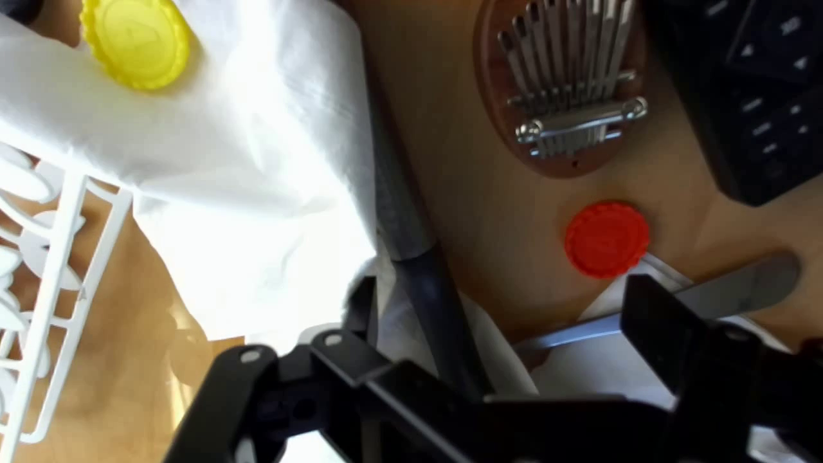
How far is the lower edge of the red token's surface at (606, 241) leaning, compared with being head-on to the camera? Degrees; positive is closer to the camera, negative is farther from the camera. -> -23
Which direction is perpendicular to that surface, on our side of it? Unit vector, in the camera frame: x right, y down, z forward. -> [-0.03, 0.36, -0.93]
